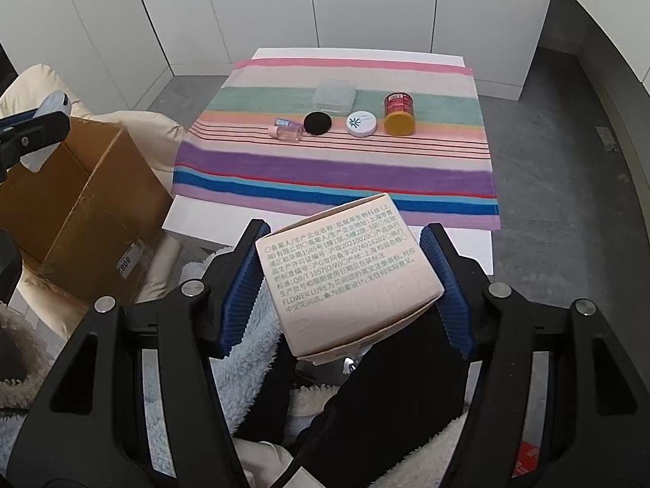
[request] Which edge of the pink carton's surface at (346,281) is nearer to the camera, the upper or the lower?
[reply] Lower
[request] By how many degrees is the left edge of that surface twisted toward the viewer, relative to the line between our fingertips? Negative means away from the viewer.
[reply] -1
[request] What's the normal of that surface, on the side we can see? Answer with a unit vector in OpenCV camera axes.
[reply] [-0.06, -0.42, -0.90]
